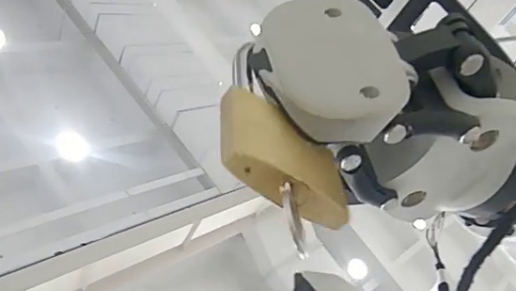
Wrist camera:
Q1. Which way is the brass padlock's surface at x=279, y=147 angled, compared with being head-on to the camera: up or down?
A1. Up

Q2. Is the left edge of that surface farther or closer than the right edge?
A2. Closer

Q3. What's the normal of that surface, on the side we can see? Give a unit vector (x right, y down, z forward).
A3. [0.38, -0.64, -0.67]

